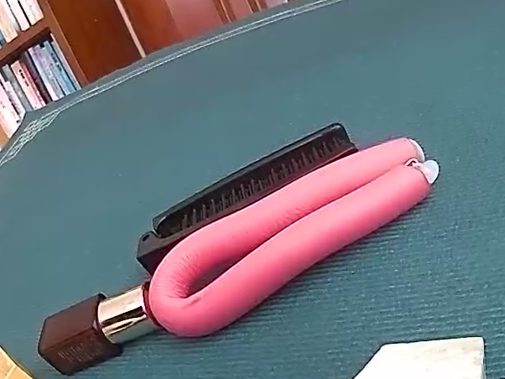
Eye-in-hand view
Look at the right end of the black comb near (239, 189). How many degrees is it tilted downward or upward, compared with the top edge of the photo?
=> 28° up.
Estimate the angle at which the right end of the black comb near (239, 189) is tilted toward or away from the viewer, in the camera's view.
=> 6° toward.
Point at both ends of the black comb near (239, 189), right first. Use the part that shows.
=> (349, 133) and (132, 249)
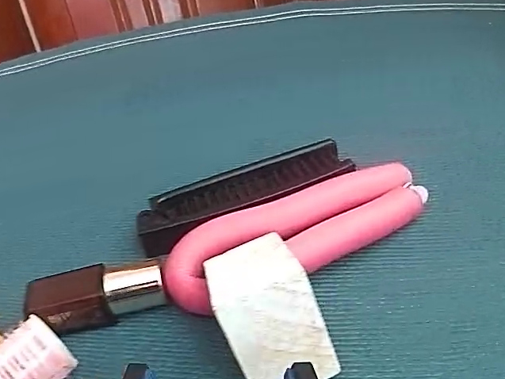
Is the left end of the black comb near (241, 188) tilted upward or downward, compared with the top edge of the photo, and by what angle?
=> 20° down.
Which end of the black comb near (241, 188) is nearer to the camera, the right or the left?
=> Left.
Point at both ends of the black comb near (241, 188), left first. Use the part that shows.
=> (134, 228) and (349, 149)
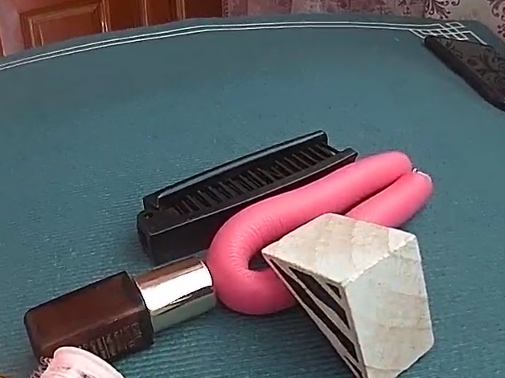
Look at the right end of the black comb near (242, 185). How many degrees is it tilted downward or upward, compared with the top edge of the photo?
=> 26° up.
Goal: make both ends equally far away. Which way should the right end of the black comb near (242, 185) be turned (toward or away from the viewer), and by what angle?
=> Turn it 34° toward the viewer.
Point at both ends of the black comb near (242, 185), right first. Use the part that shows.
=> (348, 137) and (139, 238)
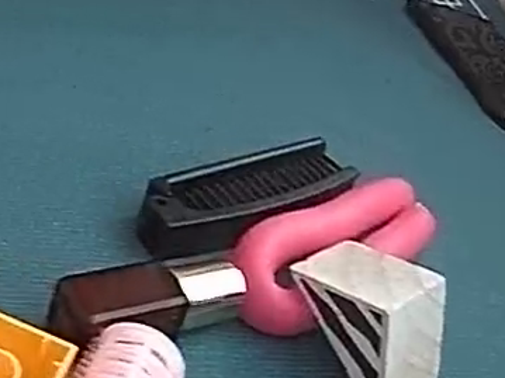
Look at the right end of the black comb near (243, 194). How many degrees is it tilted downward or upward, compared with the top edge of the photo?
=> 21° up.
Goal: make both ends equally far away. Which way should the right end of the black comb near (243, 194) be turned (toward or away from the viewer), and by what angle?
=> Turn it 47° toward the viewer.
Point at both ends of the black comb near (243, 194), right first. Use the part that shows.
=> (349, 153) and (138, 235)
